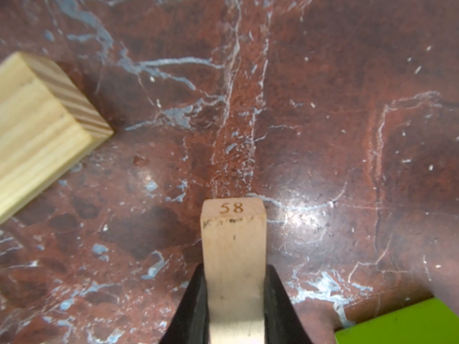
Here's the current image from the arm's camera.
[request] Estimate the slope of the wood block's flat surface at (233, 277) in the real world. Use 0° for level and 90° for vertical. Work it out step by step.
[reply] Normal (right, down, forward): (0.01, 0.32, -0.95)
Up: (0.02, 0.33, -0.94)
Result: 1°
